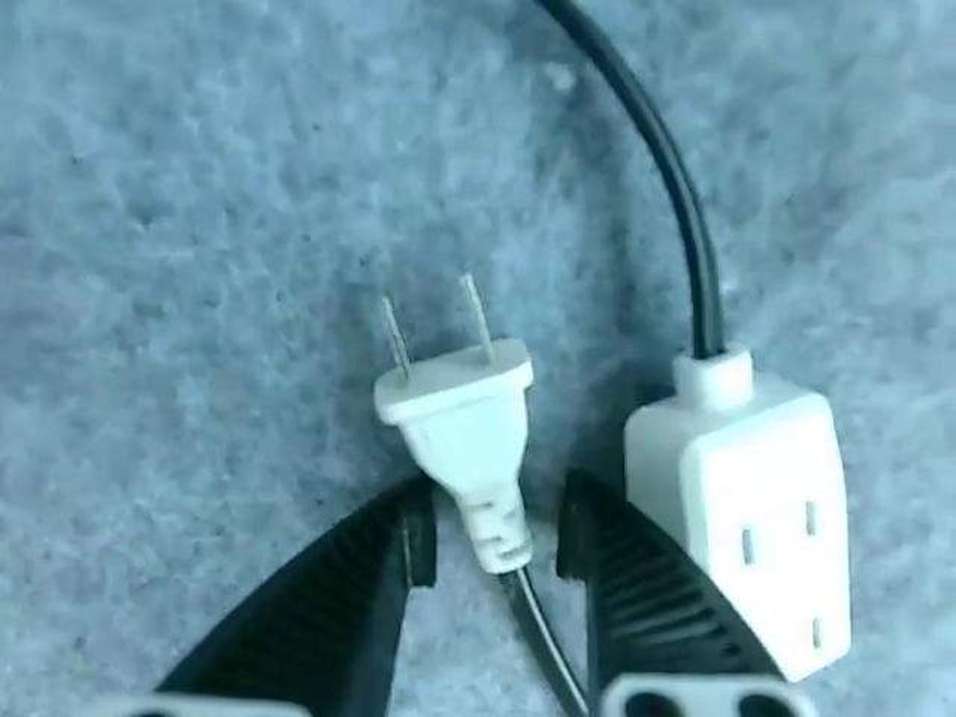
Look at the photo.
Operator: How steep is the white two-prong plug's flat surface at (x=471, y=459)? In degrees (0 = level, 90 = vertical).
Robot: 4 degrees.
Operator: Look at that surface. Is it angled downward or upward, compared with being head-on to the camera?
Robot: Down.
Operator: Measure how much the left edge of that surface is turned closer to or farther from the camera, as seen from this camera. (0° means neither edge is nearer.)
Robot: Closer by 4 degrees.
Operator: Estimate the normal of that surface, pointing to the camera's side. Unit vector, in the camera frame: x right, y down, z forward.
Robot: (0.07, 0.38, -0.92)
